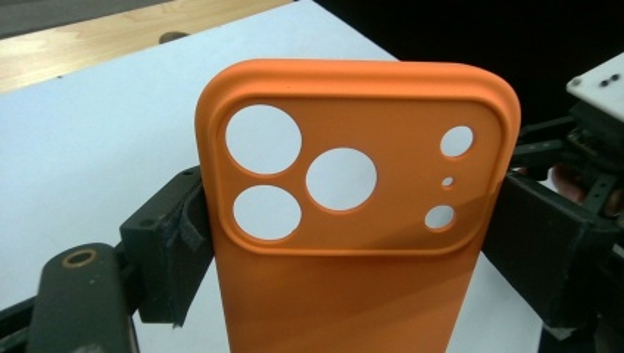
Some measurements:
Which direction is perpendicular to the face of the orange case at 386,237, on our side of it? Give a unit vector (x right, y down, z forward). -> x=0.01, y=0.41, z=-0.91
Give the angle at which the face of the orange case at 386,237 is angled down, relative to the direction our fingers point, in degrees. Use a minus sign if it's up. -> 7
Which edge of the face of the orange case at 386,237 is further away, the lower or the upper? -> Lower.
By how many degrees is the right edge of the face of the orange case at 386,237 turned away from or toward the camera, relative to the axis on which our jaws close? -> 1 deg away.
